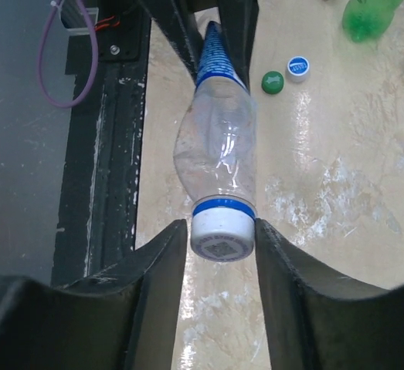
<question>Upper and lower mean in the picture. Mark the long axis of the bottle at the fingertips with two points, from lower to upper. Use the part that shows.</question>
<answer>(220, 261) and (214, 21)</answer>
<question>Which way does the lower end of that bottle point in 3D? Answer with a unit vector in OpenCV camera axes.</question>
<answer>(0.00, 0.87, -0.48)</answer>
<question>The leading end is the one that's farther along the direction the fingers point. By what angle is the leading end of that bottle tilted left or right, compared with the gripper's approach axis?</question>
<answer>2° left</answer>
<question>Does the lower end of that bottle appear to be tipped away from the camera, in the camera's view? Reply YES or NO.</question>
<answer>NO</answer>
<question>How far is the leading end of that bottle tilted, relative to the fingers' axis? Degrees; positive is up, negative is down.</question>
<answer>12</answer>
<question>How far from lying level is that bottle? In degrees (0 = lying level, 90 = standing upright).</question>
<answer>18°</answer>
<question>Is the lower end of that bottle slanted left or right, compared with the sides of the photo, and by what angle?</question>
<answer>1° right</answer>
